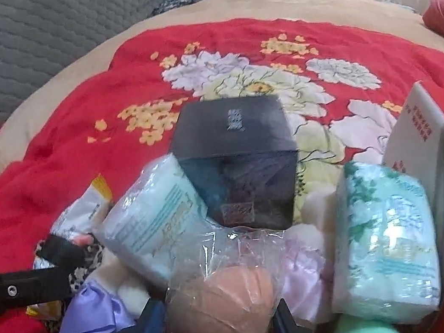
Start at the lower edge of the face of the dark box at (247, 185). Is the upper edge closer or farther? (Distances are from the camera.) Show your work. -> Normal (right, down, forward): x=-0.01, y=0.61, z=-0.79
Result: closer
